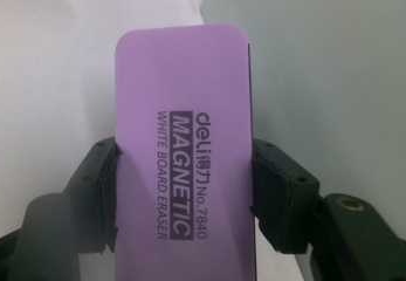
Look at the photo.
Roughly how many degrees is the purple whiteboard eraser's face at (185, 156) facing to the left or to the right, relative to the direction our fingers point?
Left by 8 degrees.

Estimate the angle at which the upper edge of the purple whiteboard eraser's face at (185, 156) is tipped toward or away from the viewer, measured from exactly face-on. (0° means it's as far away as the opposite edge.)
Away by 1 degree.

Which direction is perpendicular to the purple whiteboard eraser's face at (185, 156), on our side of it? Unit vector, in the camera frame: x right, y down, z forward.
(0.05, -0.09, -0.99)

